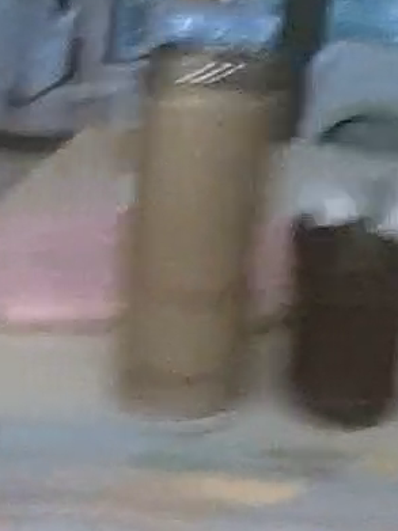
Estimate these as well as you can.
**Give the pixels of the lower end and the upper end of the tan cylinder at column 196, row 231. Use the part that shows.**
column 179, row 416 and column 220, row 48

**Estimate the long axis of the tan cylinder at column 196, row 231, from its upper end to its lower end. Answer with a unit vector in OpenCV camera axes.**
[-0.08, 0.92, 0.39]

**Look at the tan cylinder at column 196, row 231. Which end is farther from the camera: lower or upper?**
the lower end

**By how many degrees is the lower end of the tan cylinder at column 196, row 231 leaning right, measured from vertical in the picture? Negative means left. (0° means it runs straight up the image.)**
-6

